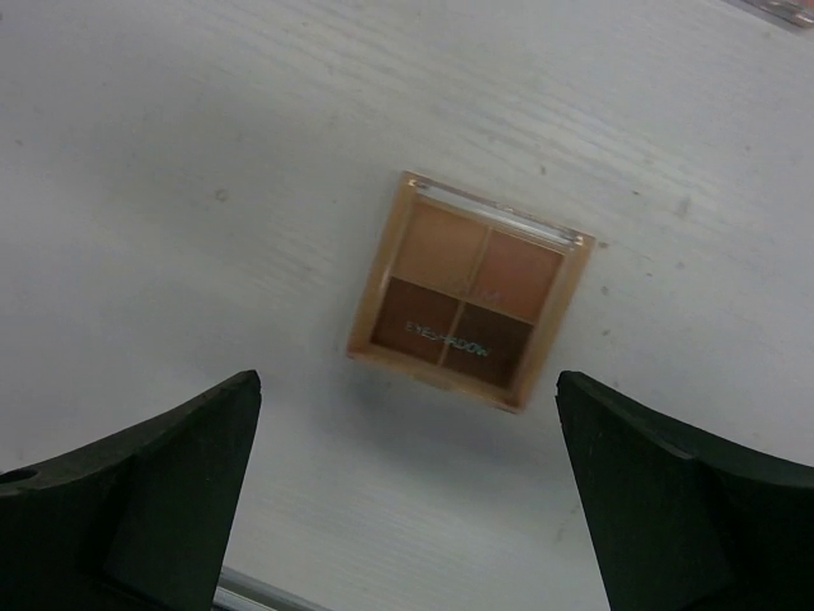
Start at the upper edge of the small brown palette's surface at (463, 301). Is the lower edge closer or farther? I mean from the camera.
farther
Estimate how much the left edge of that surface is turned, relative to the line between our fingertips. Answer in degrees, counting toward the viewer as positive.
-3
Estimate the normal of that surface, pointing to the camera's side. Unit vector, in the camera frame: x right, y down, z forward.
(-0.06, 0.19, -0.98)
